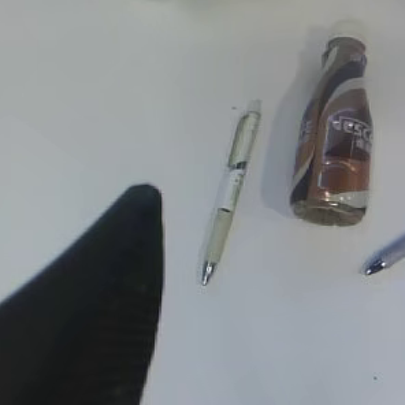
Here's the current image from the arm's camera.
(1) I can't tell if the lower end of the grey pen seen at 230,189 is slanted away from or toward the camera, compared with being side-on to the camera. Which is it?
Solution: toward
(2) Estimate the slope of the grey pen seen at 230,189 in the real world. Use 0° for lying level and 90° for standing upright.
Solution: 1 degree
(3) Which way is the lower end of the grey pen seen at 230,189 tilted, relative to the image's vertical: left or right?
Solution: left
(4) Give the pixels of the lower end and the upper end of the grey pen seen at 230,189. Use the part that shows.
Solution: 205,285 and 254,99
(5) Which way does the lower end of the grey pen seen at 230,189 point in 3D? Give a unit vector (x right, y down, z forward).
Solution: x=-0.26, y=0.94, z=-0.24
